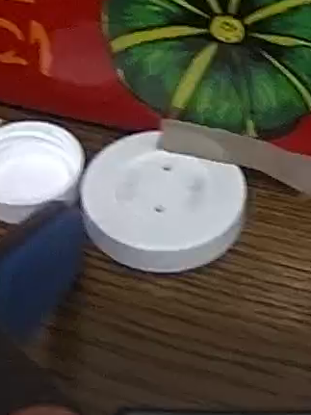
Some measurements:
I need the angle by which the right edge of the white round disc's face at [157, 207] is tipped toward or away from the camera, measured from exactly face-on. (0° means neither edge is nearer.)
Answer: 3 degrees toward
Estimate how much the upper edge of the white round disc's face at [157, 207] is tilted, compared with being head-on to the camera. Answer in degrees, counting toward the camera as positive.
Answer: -39
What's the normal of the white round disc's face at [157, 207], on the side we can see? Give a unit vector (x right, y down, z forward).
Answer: (-0.05, -0.63, -0.78)
